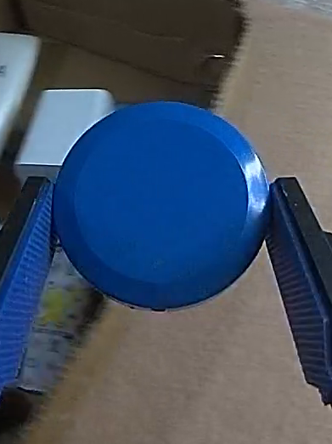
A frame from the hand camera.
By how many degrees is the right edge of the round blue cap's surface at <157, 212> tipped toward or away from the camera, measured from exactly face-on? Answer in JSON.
{"direction": "toward", "degrees": 2}

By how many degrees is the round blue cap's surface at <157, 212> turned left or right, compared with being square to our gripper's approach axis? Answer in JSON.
{"direction": "left", "degrees": 3}

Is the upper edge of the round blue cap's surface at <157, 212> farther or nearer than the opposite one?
Farther

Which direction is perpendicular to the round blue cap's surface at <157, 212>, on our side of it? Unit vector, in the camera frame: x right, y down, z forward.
(-0.03, -0.14, -0.99)

